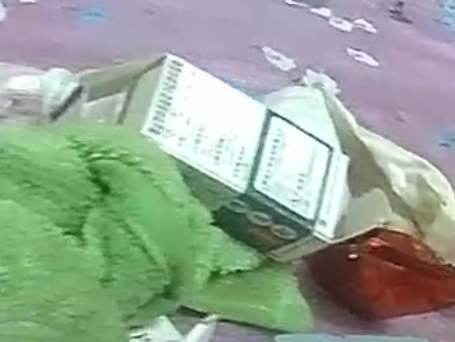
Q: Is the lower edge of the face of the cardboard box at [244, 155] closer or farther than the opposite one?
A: Closer.
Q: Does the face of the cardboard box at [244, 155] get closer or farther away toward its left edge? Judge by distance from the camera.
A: Closer.
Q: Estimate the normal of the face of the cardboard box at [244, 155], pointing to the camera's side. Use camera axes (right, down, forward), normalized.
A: (0.47, -0.30, -0.83)
